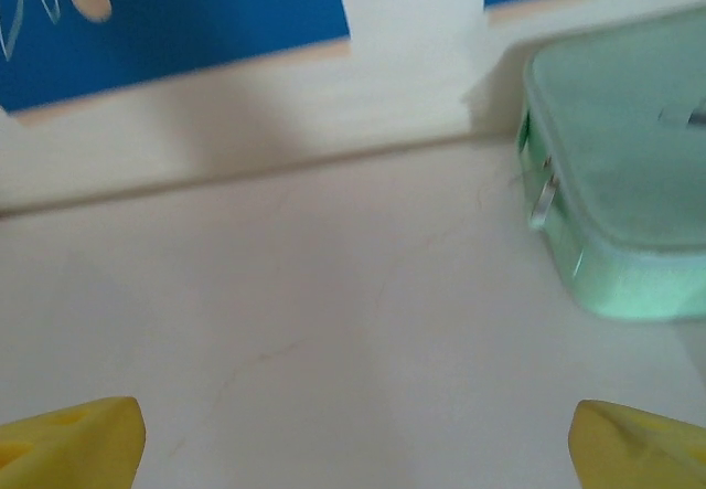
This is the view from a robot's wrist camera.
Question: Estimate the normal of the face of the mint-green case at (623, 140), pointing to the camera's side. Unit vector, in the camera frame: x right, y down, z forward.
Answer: [-0.24, -0.59, -0.77]

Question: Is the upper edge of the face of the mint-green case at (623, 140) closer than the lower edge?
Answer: no

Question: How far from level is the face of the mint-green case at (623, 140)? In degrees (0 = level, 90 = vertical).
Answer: 1 degree

